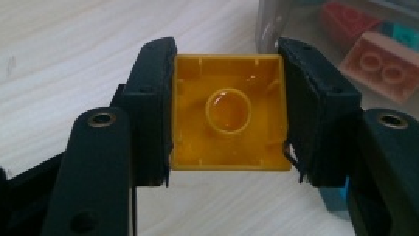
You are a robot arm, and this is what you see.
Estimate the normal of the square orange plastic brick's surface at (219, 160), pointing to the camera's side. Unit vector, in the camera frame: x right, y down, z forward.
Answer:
(0.10, -0.20, -0.98)
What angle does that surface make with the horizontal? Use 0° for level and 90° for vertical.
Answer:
6 deg
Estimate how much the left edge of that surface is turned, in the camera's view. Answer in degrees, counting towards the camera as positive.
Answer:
7
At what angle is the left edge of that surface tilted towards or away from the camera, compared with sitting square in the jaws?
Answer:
towards by 3 deg
